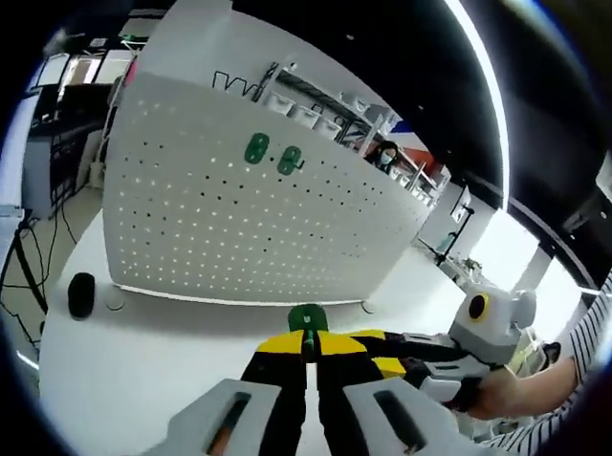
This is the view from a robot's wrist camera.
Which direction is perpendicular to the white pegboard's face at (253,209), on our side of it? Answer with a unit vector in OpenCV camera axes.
x=0.38, y=0.53, z=-0.76
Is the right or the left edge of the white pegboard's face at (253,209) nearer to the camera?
the left edge
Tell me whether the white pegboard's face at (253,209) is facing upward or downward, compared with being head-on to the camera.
downward
